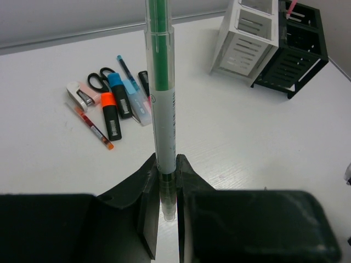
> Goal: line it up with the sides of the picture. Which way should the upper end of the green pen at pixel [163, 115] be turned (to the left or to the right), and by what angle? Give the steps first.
Ends: upper [157, 0]; lower [169, 221]
Result: Turn it right by 3 degrees.
